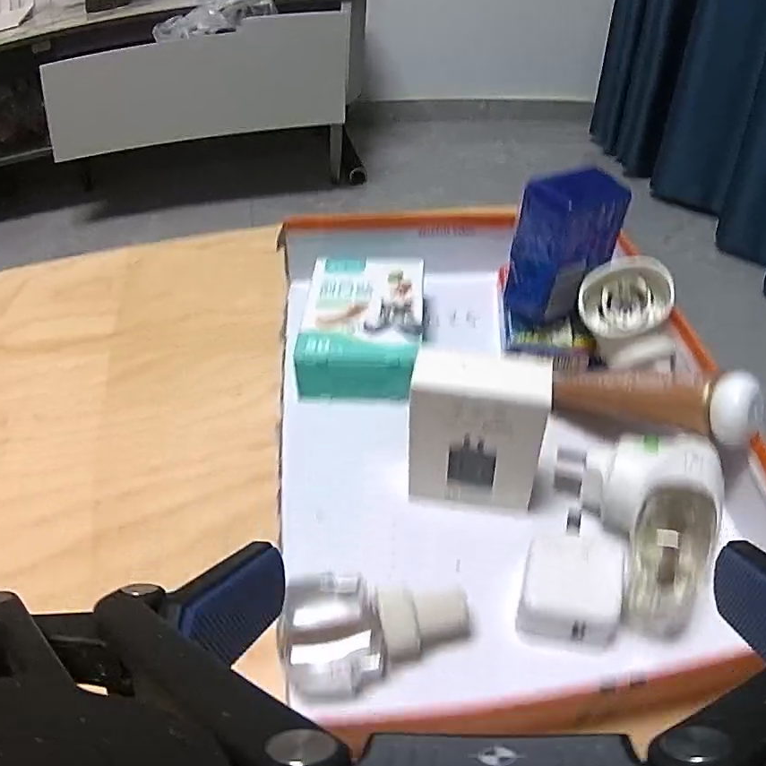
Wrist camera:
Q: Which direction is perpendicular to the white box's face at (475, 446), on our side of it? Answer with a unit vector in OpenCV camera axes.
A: (-0.20, 0.66, -0.72)
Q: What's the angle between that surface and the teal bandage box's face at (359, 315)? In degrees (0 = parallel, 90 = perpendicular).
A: 90 degrees
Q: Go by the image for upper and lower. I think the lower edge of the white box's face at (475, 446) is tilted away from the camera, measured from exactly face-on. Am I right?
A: yes
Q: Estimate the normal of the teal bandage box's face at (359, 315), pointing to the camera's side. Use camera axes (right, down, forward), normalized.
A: (-0.01, -0.74, -0.67)
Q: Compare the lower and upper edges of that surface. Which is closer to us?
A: lower
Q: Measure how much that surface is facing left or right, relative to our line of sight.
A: 3 degrees left
